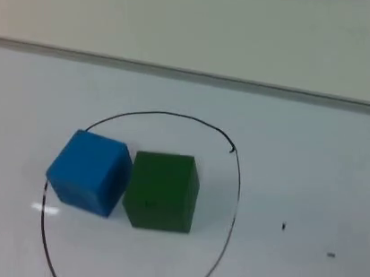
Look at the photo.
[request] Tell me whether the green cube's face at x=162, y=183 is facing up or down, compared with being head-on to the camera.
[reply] Up.
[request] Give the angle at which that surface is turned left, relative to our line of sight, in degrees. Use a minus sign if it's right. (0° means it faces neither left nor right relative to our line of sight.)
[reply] 7
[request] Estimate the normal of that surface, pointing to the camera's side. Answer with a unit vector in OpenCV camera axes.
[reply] (-0.08, -0.57, -0.81)
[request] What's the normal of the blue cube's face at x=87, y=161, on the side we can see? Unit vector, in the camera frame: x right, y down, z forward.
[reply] (-0.10, -0.56, -0.82)
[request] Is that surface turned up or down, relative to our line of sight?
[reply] Up.
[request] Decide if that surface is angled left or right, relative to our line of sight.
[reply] Left.
